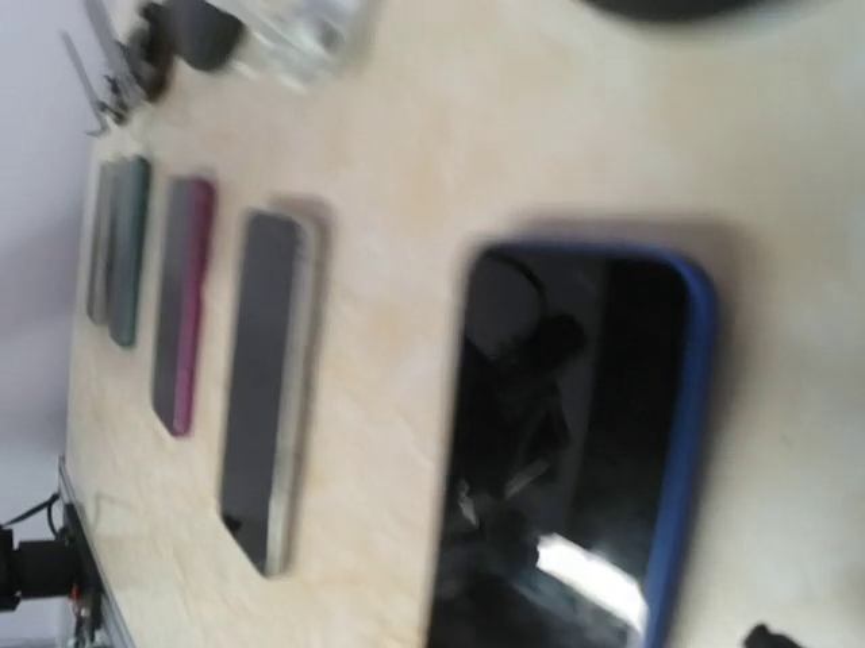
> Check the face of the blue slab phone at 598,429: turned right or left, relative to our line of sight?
Left.
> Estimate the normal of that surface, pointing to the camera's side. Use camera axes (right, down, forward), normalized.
[-0.81, -0.03, -0.59]
